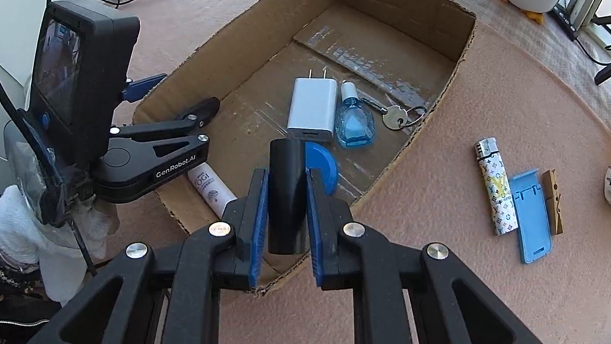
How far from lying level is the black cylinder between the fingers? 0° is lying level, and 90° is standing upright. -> 13 degrees.
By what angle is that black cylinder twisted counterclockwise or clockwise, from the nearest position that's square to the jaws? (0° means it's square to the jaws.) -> Clockwise by 2 degrees.
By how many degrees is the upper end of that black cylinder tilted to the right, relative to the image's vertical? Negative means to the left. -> 2
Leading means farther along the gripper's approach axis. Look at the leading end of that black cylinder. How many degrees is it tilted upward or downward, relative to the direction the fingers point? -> Upward by 58 degrees.
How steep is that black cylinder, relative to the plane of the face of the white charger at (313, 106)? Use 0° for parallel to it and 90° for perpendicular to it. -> 13 degrees.
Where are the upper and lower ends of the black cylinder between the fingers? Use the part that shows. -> (288, 138) and (284, 254)
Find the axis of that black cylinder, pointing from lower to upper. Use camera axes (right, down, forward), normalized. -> x=0.02, y=-1.00, z=0.07
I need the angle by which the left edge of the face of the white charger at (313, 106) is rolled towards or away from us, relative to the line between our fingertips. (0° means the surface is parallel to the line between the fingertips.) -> Away from us by 10 degrees.
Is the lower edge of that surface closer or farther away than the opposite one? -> Closer.
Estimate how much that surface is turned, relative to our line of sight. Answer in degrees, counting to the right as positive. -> -5
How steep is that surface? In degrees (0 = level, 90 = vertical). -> 1 degree.
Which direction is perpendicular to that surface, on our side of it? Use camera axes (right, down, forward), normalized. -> x=-0.10, y=-0.29, z=-0.95
